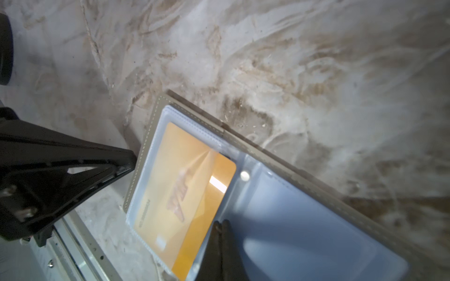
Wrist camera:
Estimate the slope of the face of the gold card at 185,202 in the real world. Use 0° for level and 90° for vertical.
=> 3 degrees
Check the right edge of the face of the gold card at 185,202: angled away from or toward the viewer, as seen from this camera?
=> toward
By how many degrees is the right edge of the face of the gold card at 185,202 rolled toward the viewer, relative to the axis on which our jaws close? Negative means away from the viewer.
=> 27
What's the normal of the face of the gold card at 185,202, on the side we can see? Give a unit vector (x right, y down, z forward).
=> x=-0.42, y=0.00, z=-0.91
